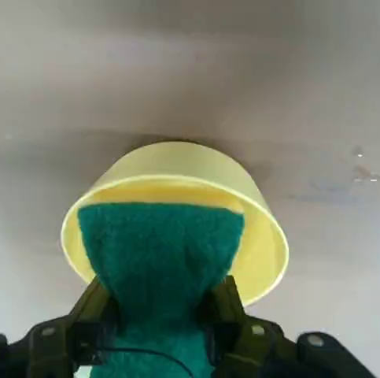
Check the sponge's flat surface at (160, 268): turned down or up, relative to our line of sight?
Down.

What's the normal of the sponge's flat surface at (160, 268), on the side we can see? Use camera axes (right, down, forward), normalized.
x=0.07, y=0.14, z=-0.99

